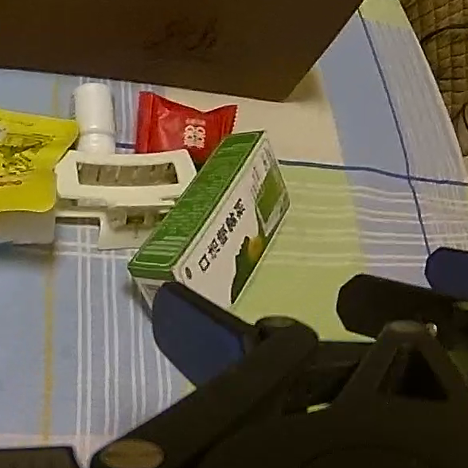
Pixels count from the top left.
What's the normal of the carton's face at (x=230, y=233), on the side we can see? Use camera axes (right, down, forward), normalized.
x=0.84, y=0.03, z=-0.55
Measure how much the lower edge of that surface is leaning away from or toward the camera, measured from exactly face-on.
3° away.
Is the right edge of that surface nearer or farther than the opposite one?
Farther.
